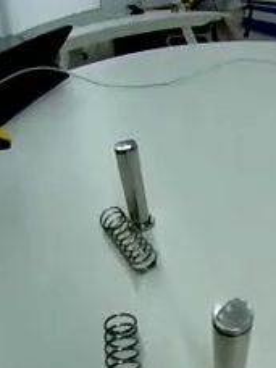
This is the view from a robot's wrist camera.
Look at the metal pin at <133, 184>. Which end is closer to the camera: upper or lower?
Upper.
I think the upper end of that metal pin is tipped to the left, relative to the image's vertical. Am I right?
Yes.
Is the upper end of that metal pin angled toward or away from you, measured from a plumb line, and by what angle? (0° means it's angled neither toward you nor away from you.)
2° toward.
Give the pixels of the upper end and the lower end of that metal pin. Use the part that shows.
<124, 140> and <142, 230>
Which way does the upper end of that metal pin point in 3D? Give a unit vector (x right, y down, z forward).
(-0.17, -0.81, -0.56)
